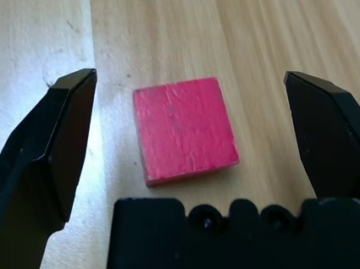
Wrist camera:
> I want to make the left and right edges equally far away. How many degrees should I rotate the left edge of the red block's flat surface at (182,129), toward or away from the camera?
turn it away from the camera by 7°
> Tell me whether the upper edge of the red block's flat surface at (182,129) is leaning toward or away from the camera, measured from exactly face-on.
away from the camera
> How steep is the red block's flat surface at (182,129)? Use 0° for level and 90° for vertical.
1°
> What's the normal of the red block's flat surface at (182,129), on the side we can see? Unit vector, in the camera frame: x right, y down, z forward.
x=0.11, y=-0.24, z=-0.97
